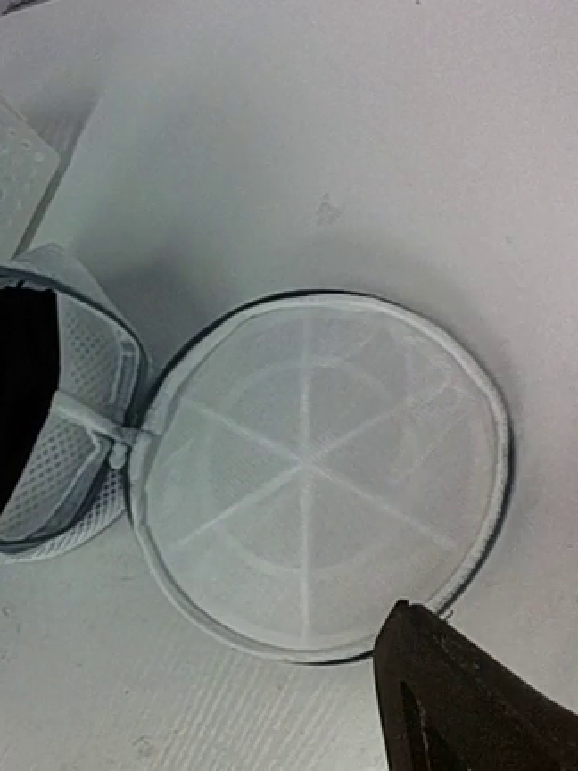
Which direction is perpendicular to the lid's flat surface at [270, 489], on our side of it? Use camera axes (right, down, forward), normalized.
(0.01, -0.15, -0.99)

